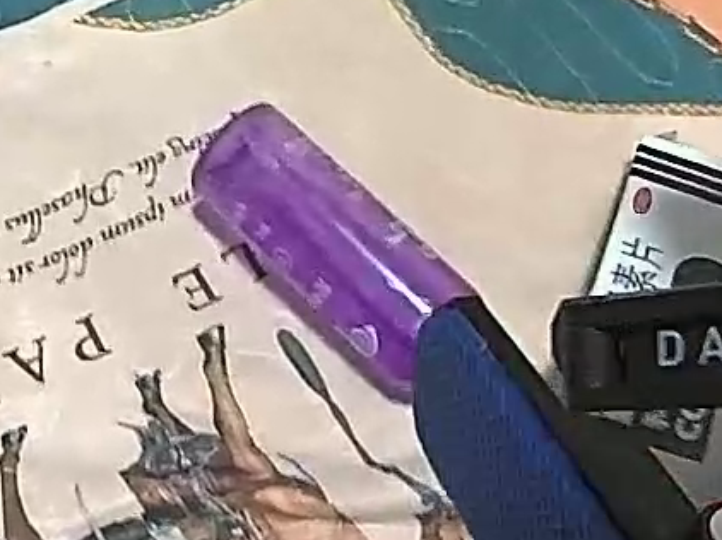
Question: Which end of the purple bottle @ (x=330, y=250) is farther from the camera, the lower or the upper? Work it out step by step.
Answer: Ends: upper (x=218, y=131); lower (x=440, y=370)
Axis, lower to upper (right, down, forward): (-0.67, -0.71, 0.21)
Result: the upper end

